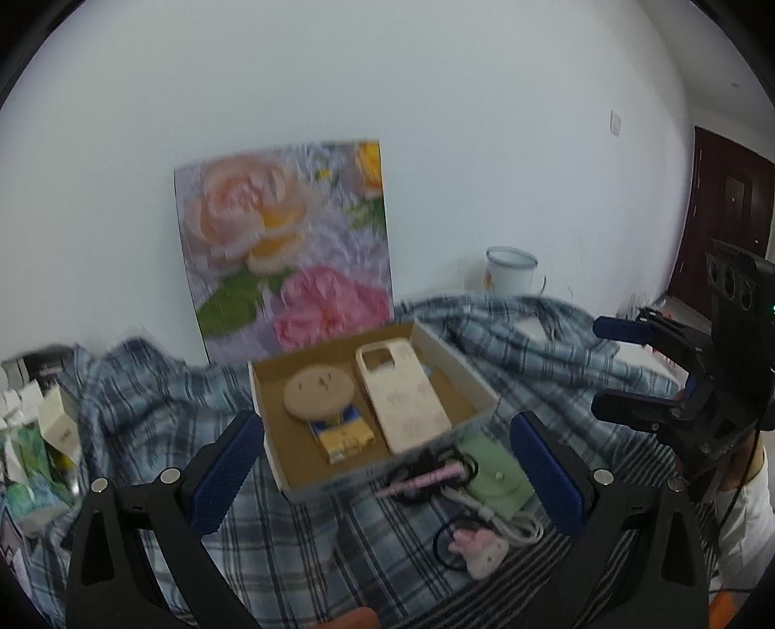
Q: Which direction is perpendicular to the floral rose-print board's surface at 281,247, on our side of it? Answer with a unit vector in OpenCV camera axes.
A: (0.40, 0.25, -0.88)
